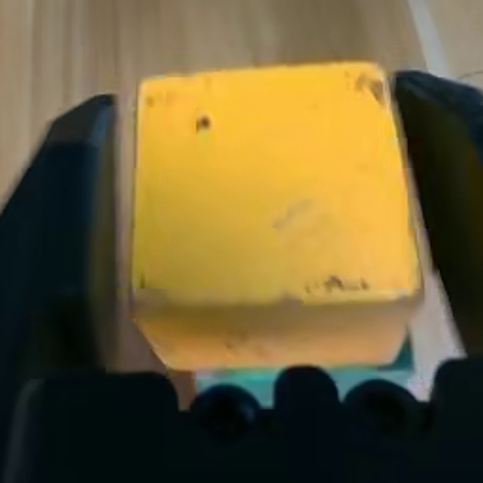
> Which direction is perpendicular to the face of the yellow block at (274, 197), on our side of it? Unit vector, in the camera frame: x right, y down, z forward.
x=-0.07, y=-0.30, z=-0.95
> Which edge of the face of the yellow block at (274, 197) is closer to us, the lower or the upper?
lower
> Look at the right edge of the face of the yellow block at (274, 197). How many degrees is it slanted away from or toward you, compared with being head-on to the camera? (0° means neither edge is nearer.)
2° toward
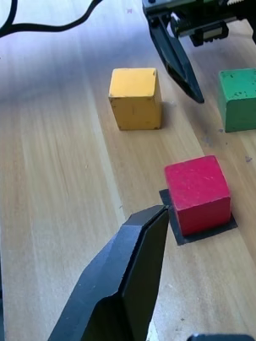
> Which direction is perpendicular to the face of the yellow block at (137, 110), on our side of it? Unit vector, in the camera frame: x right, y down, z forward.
x=-0.03, y=0.77, z=-0.64
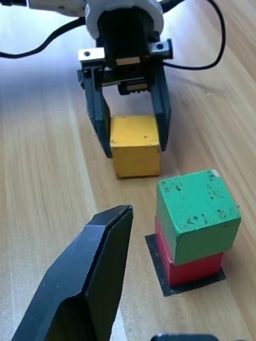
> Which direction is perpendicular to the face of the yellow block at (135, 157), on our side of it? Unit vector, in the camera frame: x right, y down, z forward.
x=0.03, y=0.68, z=-0.74
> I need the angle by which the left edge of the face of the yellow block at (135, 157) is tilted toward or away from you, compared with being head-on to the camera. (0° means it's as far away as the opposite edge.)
3° toward
